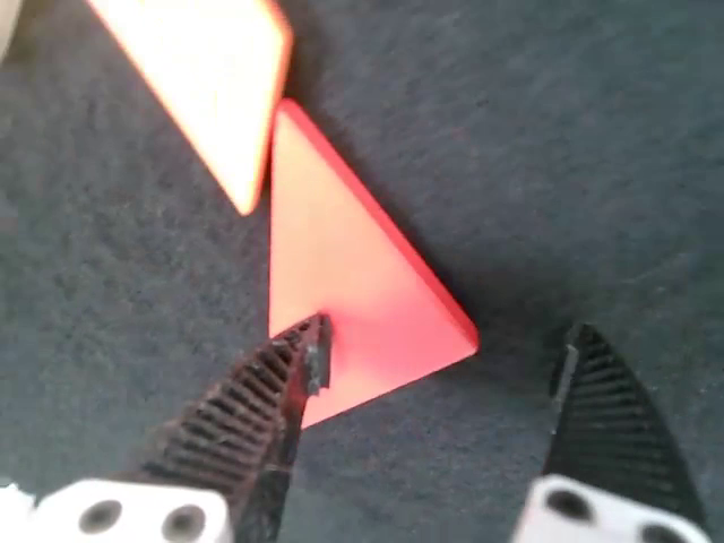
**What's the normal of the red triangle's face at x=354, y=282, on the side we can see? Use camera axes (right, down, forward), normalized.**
x=-0.20, y=0.56, z=-0.80

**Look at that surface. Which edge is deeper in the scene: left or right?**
left

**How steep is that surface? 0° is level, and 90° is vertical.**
5 degrees

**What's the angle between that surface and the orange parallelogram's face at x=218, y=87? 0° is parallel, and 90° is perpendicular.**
1 degree

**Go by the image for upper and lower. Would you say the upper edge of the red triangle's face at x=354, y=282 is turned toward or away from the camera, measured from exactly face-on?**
toward

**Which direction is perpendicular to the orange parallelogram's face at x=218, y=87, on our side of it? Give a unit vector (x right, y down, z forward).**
x=-0.20, y=0.56, z=-0.81

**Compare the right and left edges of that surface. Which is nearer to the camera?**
right

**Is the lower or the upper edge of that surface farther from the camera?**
lower

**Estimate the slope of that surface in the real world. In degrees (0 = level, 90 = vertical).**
4 degrees

